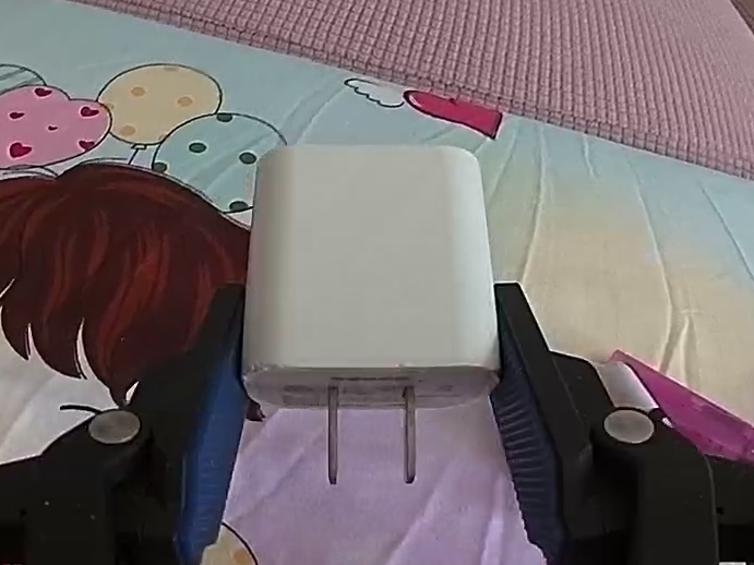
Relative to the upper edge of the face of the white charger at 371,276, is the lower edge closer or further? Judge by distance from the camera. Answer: Closer.
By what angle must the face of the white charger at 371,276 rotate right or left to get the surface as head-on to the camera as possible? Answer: Turn it left by 5 degrees.
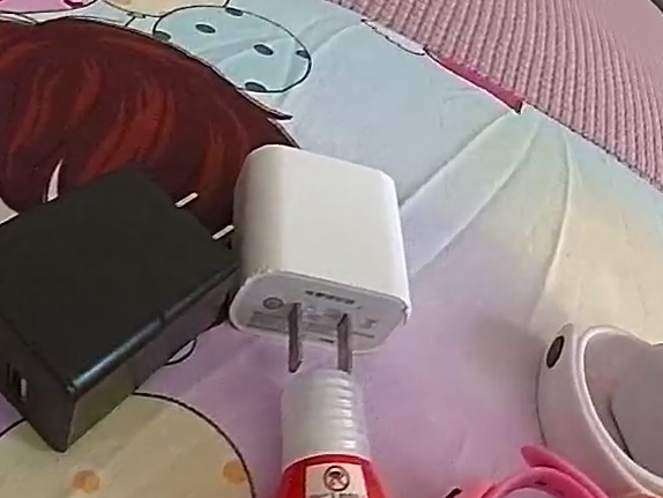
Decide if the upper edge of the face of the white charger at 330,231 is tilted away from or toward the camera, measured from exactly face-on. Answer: Away from the camera.
